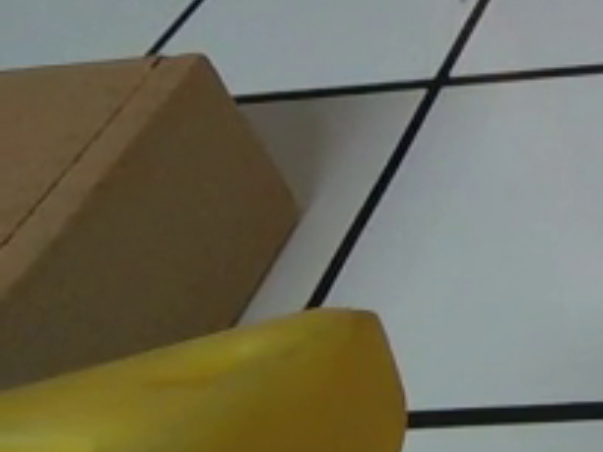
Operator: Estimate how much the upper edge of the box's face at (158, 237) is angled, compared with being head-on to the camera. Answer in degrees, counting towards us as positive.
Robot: 0
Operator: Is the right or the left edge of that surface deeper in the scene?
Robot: right
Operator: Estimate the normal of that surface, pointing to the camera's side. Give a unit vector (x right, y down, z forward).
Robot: x=0.85, y=-0.01, z=-0.52
